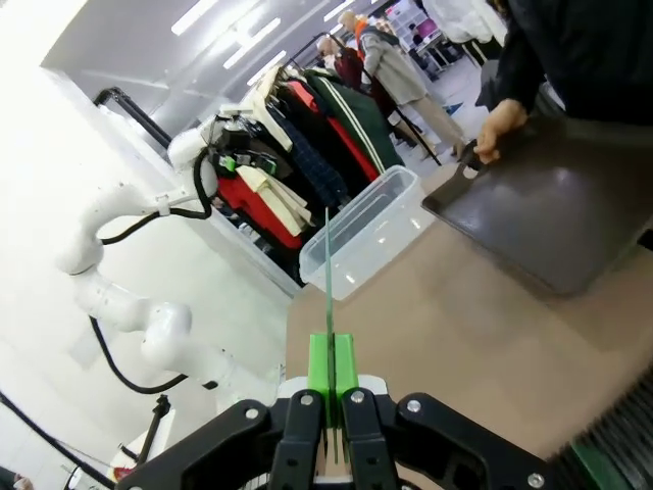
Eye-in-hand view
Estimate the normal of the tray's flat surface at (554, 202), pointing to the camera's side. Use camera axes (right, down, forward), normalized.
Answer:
[-0.69, -0.65, -0.32]
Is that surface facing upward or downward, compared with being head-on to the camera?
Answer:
Up
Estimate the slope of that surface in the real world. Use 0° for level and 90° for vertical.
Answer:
3°
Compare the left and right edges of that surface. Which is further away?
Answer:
Left
